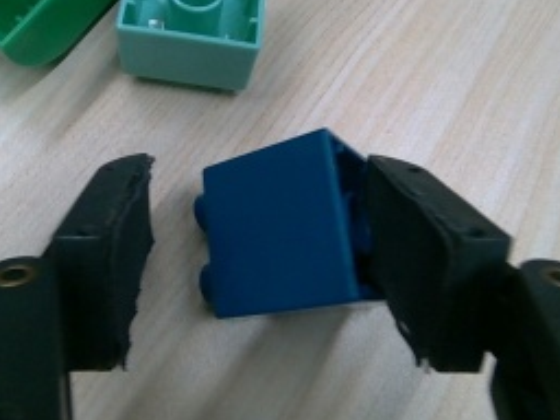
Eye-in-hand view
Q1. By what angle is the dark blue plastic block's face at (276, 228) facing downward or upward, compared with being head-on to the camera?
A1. 0 degrees

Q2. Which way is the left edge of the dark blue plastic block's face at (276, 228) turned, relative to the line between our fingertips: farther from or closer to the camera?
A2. Farther

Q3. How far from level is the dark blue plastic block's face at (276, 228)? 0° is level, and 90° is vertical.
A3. 45 degrees

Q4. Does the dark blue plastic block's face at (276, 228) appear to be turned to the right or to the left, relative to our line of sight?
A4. Left

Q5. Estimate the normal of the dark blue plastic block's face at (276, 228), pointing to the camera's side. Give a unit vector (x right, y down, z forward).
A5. [-0.49, -0.03, -0.87]

